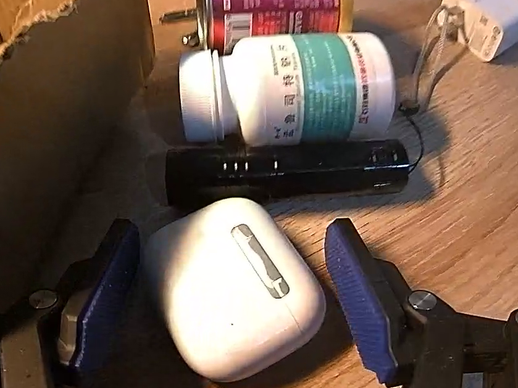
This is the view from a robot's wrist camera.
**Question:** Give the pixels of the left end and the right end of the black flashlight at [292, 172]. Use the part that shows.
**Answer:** [164, 174] and [420, 165]

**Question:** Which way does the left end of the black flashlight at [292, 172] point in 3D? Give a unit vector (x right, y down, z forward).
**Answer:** (-1.00, 0.03, -0.06)

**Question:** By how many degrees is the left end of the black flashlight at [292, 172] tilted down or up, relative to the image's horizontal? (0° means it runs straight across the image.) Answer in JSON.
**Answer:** {"direction": "down", "degrees": 2}

